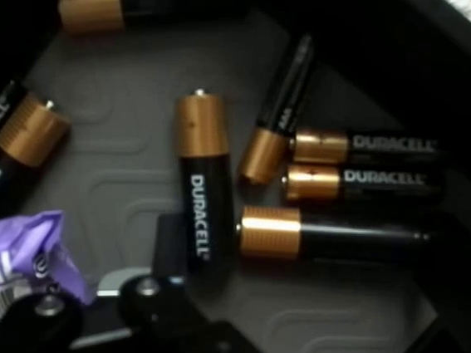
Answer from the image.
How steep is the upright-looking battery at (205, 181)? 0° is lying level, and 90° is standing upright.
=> 3°
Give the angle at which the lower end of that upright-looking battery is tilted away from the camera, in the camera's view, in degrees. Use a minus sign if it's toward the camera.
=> 7
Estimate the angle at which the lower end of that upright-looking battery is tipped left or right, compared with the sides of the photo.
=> 4° right
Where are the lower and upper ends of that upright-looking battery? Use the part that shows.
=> (211, 274) and (198, 90)
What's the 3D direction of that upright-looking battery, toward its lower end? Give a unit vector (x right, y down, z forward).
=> x=0.06, y=0.99, z=0.12
